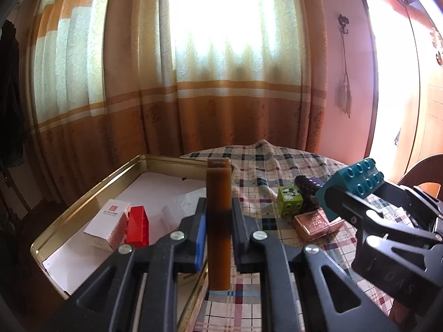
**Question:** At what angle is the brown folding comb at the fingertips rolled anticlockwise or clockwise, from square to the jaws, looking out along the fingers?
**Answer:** 1 deg anticlockwise.

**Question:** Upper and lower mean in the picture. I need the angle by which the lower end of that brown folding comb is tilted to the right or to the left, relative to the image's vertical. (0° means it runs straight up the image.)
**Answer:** 0 deg.

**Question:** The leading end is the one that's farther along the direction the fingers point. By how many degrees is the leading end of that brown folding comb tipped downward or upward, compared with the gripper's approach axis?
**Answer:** 70 deg up.

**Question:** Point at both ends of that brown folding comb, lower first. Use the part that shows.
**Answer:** column 218, row 290 and column 218, row 158

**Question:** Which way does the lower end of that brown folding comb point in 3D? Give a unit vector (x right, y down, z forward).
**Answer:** x=0.00, y=1.00, z=-0.04

